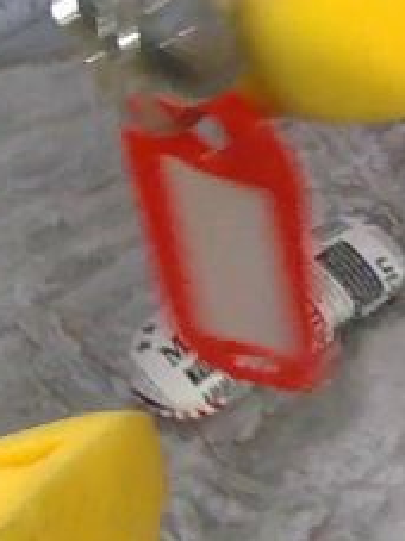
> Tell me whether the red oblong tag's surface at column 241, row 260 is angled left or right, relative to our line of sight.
Left.
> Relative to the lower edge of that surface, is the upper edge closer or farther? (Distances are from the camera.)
Closer.
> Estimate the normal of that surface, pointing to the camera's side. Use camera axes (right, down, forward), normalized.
(-0.37, 0.57, -0.74)
